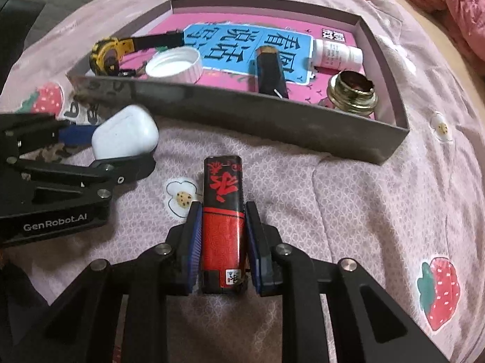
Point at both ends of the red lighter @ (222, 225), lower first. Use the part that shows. (224, 293) and (221, 155)
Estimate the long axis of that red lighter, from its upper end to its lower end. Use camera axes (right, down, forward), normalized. [0.06, 0.91, -0.41]
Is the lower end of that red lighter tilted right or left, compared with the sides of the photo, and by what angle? right by 1°
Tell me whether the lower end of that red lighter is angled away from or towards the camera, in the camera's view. towards
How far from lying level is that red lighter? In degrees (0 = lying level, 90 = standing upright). 1°
